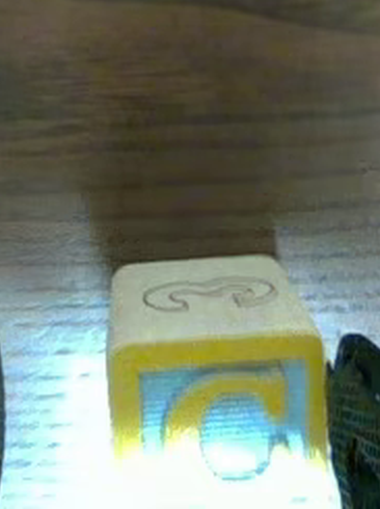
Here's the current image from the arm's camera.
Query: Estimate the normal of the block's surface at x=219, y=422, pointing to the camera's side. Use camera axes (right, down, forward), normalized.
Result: (0.05, 0.22, -0.97)
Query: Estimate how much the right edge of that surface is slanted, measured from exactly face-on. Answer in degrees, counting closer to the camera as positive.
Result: -5
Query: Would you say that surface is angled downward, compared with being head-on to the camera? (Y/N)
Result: Y
